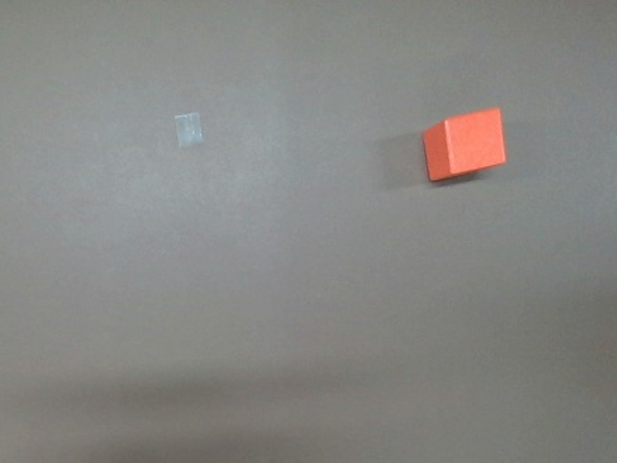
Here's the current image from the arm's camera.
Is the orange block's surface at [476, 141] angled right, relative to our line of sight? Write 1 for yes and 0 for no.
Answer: 1
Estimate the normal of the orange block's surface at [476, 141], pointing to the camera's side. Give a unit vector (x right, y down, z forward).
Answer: (0.19, -0.04, -0.98)
